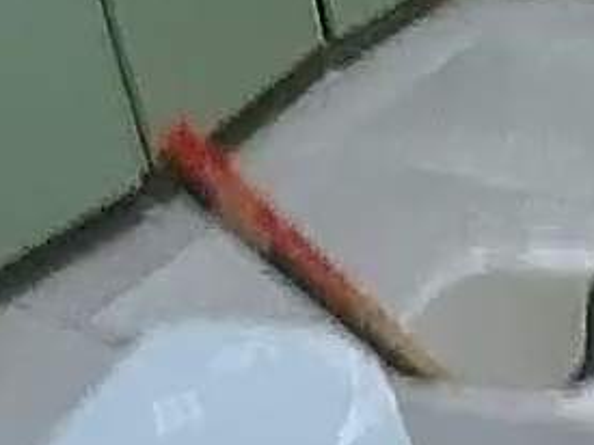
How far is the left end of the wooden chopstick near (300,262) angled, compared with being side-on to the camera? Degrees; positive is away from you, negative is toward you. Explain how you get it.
Ends: left (163,134); right (440,387)
Axis, right to left (right, down, forward): (-0.68, -0.63, -0.36)
Result: -23

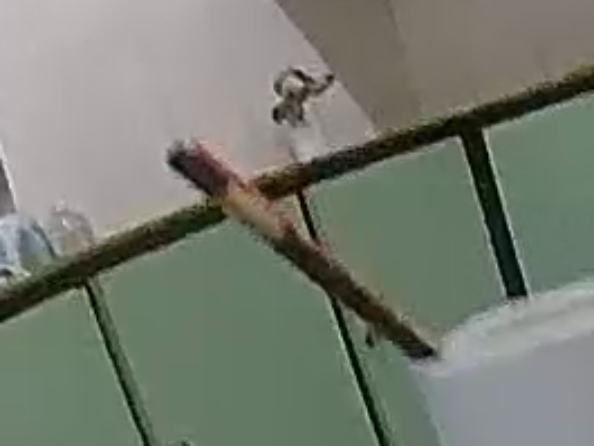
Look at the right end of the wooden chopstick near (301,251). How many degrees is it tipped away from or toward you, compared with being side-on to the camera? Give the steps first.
Ends: right (432,359); left (172,144)
Axis, left to right (right, down, forward): (0.76, 0.65, 0.00)
Result: 1 degree away from me

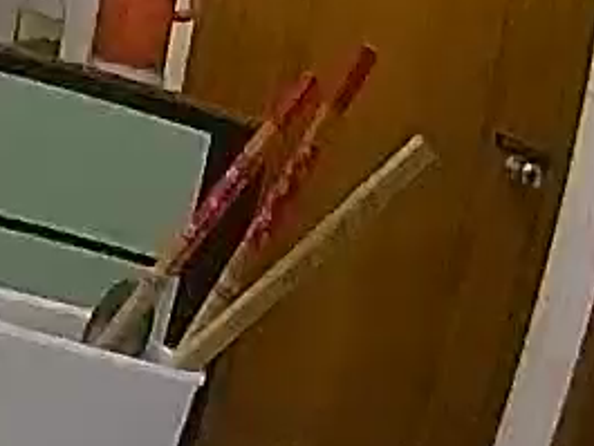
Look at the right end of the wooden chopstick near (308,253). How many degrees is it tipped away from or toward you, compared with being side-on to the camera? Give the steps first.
Ends: right (431,143); left (183,364)
Axis, left to right (right, down, forward): (0.74, -0.67, -0.02)
Result: 2 degrees toward me

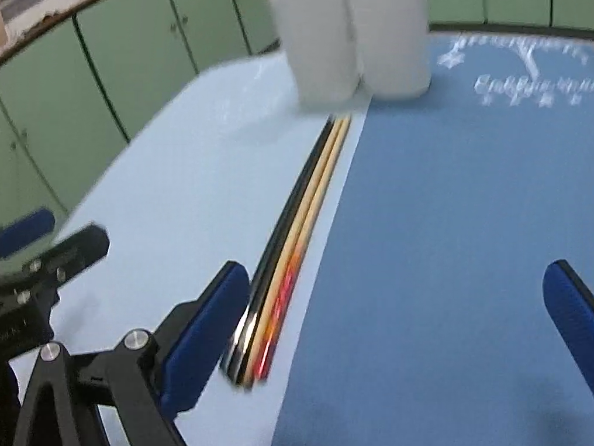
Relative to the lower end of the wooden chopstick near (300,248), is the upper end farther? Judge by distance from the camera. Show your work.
Ends: upper (348,117); lower (259,380)
Axis, lower to upper (right, down, forward): (0.29, -0.75, 0.60)
Result: yes

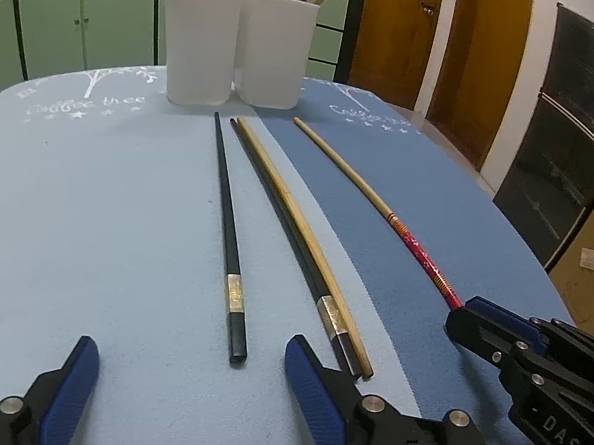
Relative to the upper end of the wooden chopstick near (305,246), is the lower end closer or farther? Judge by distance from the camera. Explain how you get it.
Ends: lower (360,382); upper (236,117)
Axis, upper to lower (right, down, forward): (0.33, 0.66, -0.67)
Result: closer

